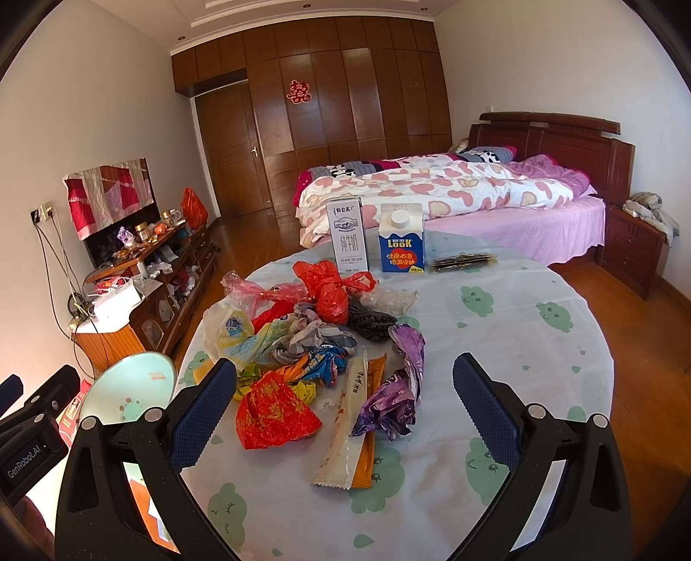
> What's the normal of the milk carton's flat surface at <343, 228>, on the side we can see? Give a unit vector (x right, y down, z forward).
x=-0.12, y=0.51, z=-0.85
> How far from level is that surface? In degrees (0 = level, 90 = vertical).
89 deg.
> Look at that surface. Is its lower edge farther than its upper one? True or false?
True.
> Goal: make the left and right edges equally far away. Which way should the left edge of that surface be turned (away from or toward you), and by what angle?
Turn it 8 deg toward me.
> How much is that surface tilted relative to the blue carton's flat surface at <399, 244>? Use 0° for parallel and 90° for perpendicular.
9 deg.
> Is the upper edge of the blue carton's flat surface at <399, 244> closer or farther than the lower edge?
Closer.
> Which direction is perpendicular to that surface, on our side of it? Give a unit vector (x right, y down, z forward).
x=-0.28, y=0.51, z=-0.81
